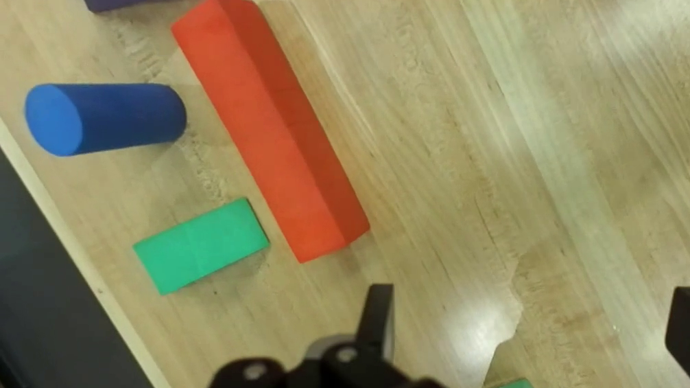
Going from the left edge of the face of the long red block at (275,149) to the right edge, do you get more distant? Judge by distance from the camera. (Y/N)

N

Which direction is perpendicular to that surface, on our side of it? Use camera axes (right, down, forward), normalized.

(-0.40, 0.23, -0.89)

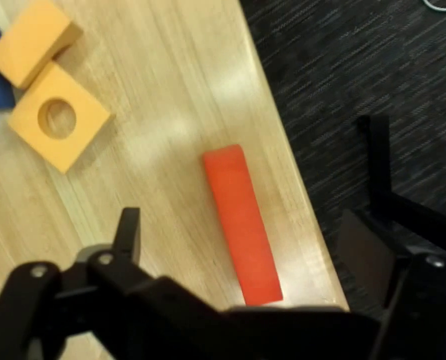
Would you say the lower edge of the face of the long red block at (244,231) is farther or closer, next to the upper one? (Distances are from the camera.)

Farther

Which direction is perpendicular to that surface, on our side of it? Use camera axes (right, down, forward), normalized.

(0.09, 0.17, -0.98)

